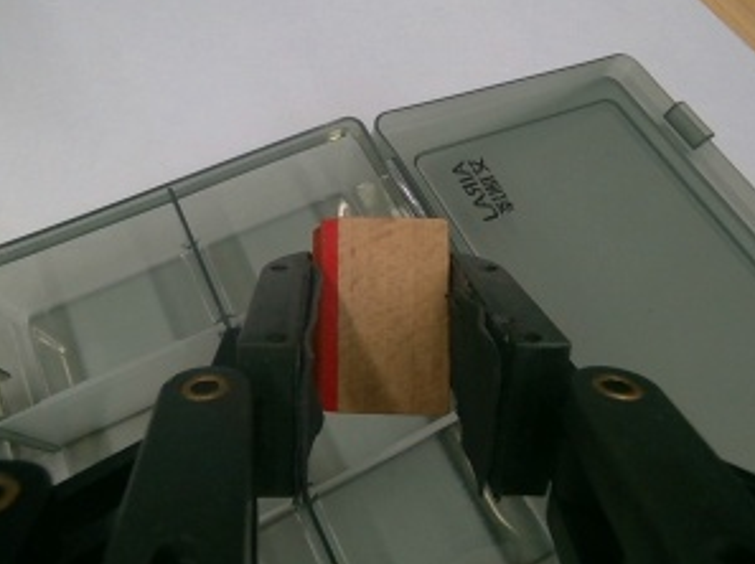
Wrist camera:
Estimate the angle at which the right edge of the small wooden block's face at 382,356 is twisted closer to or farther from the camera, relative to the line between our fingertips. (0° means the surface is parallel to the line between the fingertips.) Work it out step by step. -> Normal (right, down, forward): [0.08, 0.09, -0.99]
Line between the fingertips: [1.00, 0.00, 0.09]
Result: 0°
